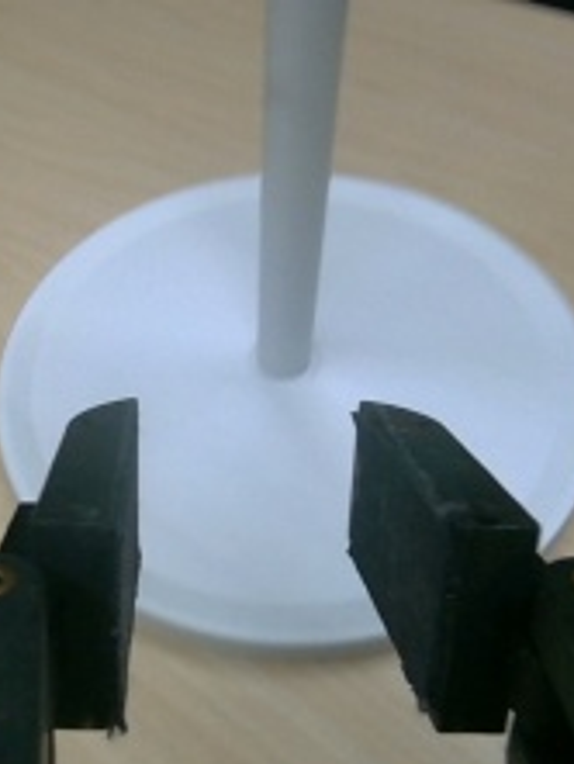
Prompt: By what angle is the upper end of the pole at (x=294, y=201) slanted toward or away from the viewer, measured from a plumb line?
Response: 0 degrees

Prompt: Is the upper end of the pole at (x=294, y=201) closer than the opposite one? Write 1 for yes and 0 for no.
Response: 1

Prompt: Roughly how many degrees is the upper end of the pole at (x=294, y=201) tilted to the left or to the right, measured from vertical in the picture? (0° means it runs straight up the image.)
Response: 3 degrees right

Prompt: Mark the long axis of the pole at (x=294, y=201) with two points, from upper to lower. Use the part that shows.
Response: (x=306, y=1) and (x=283, y=378)

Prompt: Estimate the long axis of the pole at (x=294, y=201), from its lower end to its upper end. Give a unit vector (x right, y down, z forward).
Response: x=0.04, y=-0.61, z=-0.79

